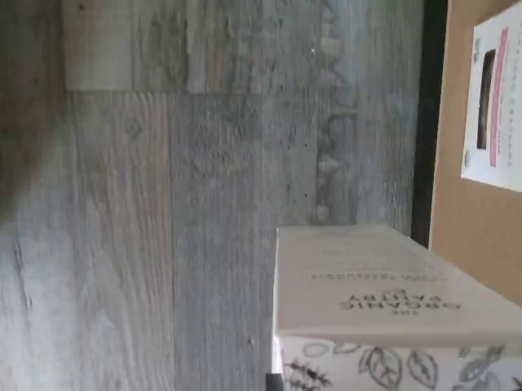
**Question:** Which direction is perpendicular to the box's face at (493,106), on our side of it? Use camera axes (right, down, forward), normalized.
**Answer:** x=-1.00, y=-0.02, z=0.03

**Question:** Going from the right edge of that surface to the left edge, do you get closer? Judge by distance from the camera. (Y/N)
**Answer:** N

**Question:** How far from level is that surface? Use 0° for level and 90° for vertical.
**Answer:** 89 degrees

